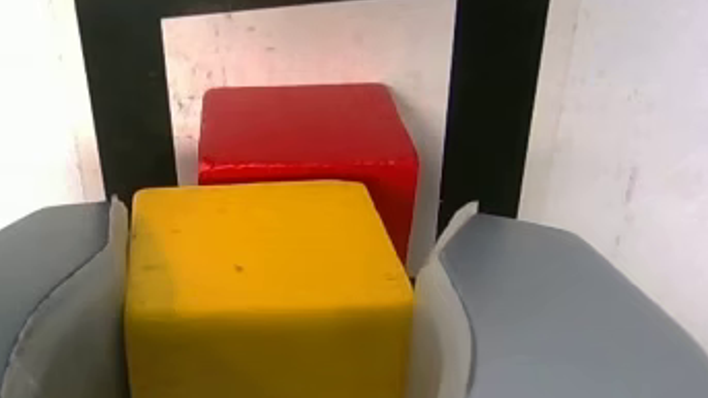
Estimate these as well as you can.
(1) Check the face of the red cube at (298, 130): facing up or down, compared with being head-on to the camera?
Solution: Up
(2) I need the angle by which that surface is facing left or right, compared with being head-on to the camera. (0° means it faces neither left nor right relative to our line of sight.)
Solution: Right by 1 deg
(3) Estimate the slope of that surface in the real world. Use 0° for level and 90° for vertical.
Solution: 89 deg
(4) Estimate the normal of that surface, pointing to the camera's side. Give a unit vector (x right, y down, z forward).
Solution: (0.05, -0.87, -0.49)
